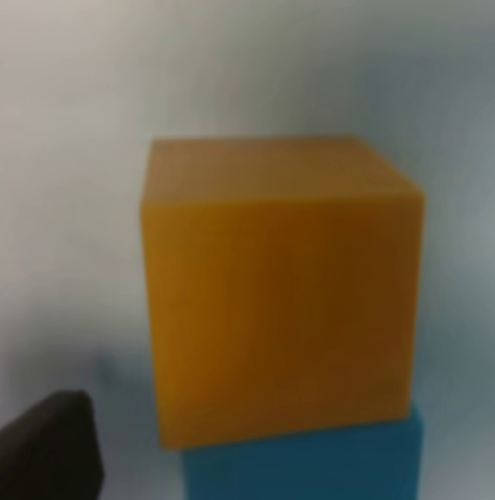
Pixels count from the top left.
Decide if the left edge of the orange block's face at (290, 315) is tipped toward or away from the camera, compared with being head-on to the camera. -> toward
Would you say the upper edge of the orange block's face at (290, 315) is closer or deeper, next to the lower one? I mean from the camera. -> closer
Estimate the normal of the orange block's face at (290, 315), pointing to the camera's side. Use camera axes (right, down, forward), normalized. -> x=0.16, y=0.34, z=-0.93
